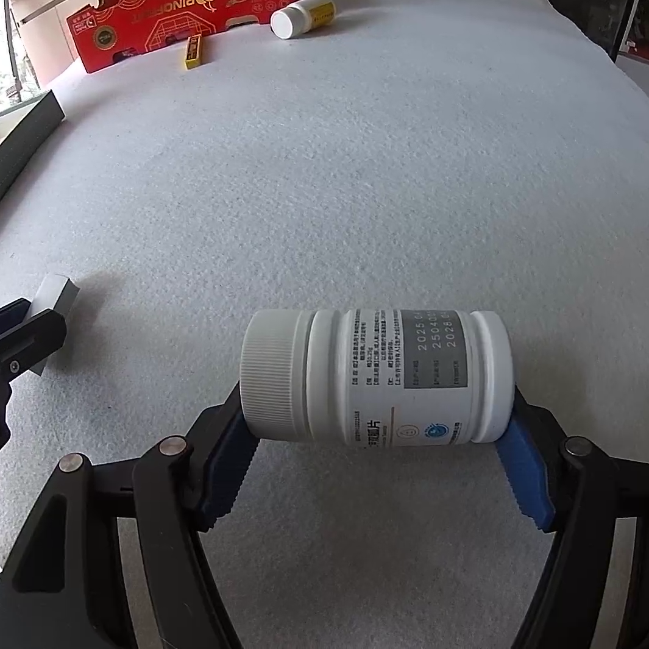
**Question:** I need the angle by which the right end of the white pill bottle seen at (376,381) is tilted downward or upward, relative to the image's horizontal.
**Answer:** 0°

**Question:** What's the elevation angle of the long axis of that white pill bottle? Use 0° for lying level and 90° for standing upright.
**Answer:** 1°

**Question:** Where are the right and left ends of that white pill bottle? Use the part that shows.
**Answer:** (513,376) and (239,375)

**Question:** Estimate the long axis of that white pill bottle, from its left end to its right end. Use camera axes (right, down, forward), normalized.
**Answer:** x=0.99, y=0.02, z=-0.11

